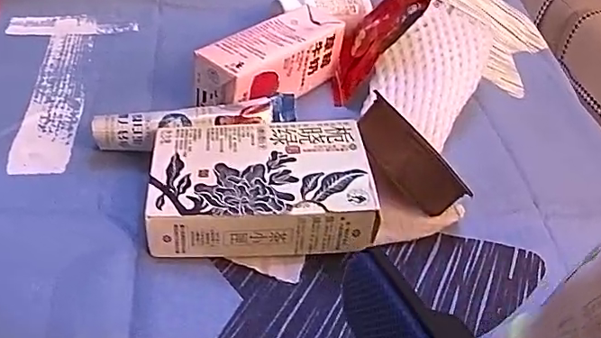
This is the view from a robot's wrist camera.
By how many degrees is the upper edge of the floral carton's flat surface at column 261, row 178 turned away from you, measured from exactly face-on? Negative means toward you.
45
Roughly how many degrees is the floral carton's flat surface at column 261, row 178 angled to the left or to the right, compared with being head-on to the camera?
To the right by 2 degrees
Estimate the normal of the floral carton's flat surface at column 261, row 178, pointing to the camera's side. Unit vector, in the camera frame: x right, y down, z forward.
x=0.07, y=-0.72, z=-0.69
